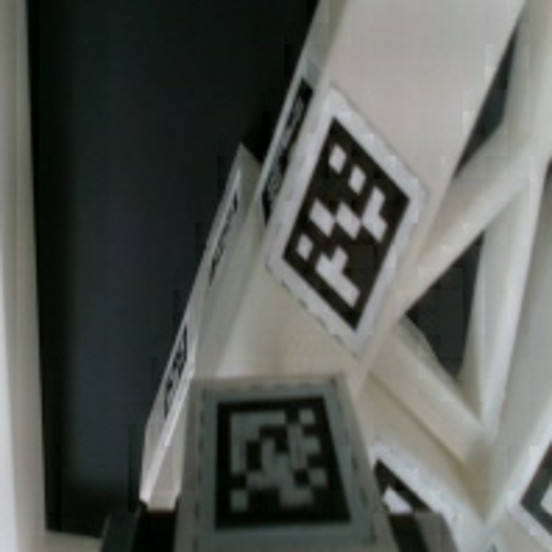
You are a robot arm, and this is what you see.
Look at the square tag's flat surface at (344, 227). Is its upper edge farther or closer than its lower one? closer
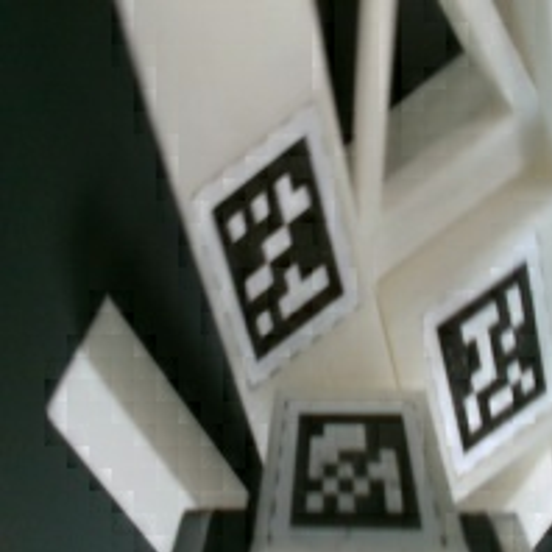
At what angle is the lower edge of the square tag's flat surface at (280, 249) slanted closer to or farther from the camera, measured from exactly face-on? 18° farther
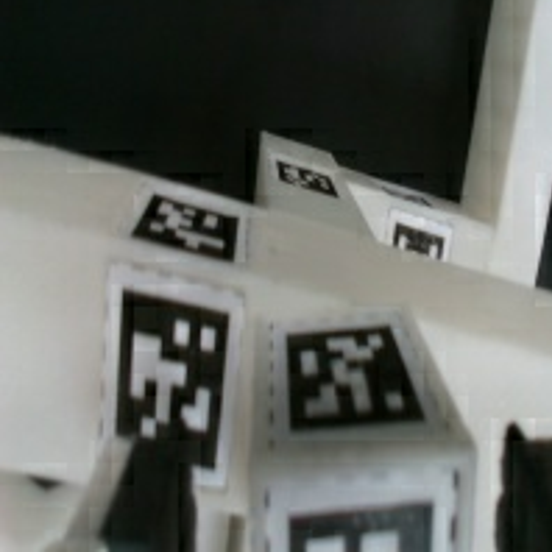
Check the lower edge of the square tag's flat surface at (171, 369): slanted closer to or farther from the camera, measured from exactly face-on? farther
